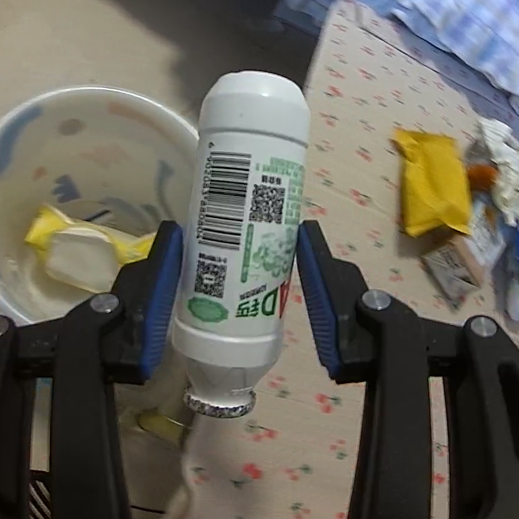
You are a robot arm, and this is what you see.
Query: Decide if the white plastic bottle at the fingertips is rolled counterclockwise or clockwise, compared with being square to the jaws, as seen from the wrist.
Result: CW
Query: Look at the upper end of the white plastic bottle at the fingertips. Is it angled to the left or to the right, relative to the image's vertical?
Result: Right
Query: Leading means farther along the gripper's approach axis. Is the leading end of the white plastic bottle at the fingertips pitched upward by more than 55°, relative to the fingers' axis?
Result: Yes
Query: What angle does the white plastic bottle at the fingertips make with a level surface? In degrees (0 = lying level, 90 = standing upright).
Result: 26°
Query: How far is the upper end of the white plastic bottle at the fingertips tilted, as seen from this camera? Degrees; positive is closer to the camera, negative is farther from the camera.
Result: 6
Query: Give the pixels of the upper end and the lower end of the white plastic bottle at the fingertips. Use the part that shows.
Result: (263,71) and (211,416)
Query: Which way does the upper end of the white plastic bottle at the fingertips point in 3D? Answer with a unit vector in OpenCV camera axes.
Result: [0.14, -0.98, -0.12]
